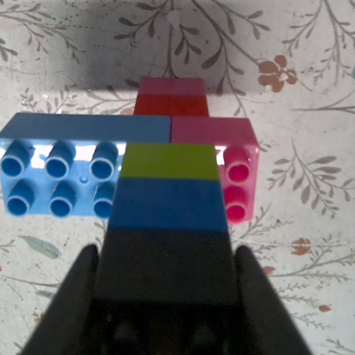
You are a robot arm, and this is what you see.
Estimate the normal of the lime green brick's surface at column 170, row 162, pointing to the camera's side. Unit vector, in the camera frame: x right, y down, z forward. [0.04, -0.81, -0.59]
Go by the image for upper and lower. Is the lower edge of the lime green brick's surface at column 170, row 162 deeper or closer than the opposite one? Closer.
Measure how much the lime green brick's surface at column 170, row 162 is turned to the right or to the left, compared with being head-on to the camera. 3° right.
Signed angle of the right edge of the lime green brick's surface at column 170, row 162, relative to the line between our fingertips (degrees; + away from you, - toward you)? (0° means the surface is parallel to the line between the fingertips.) 2
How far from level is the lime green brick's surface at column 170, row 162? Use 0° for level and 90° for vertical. 90°.
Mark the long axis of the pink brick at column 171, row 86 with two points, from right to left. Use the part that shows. column 205, row 87 and column 138, row 86
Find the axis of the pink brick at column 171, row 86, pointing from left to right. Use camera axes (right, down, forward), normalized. [1.00, 0.02, -0.01]
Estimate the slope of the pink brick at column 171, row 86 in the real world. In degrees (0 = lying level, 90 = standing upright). 1°.
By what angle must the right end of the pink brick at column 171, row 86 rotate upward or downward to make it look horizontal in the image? Turn it 1° up.
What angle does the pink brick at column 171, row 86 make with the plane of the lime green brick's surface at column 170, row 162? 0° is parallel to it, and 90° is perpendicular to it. 2°.
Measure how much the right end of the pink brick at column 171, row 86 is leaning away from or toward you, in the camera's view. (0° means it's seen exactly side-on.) 2° toward.
